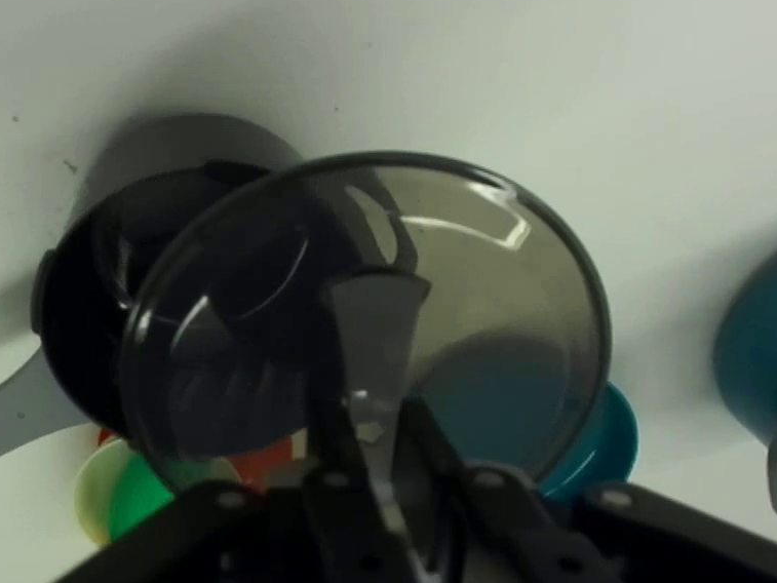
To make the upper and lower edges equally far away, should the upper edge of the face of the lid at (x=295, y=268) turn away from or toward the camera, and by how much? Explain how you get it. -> Normal (right, down, forward): [0.18, 0.25, -0.95]
Result: Turn it away from the camera by 13 degrees
